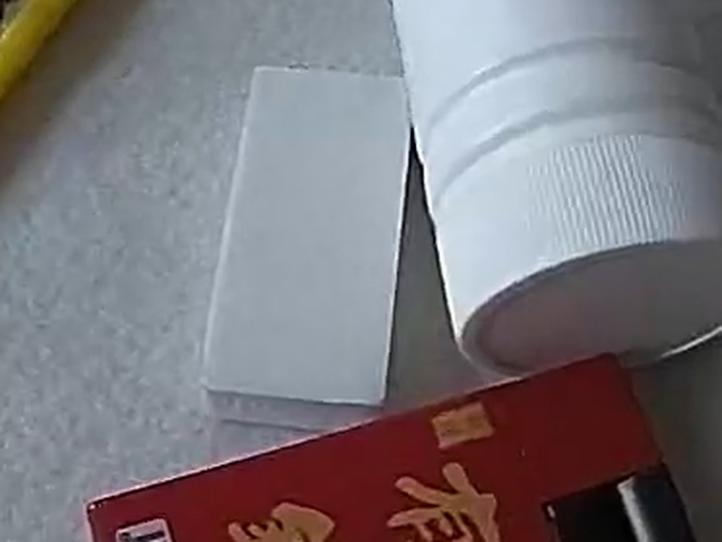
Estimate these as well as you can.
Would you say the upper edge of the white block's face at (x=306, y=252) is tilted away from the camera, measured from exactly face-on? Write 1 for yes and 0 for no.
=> 1
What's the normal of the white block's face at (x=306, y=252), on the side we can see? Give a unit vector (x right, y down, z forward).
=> (0.01, -0.47, -0.88)
